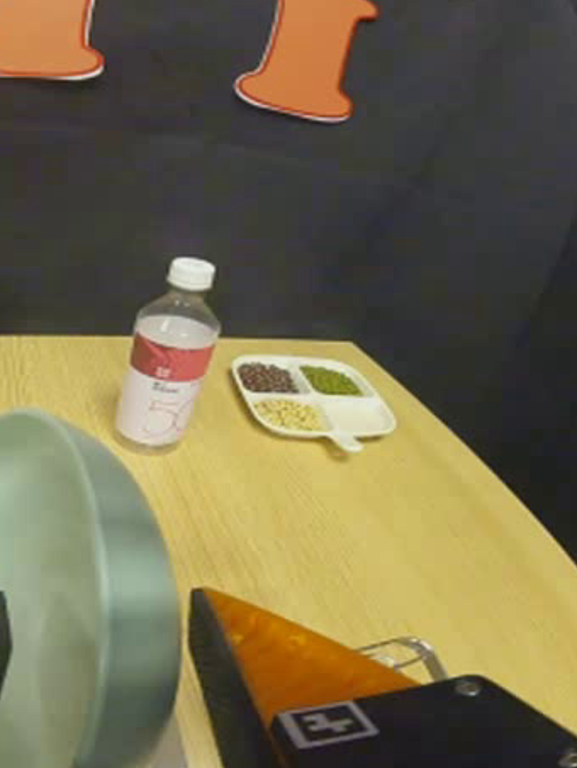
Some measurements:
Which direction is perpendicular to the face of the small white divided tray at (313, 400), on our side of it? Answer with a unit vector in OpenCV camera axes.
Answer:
[0.26, -0.82, -0.51]
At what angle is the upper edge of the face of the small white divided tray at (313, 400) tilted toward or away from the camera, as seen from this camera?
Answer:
away by 56°
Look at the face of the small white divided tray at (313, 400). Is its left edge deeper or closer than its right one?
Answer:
closer
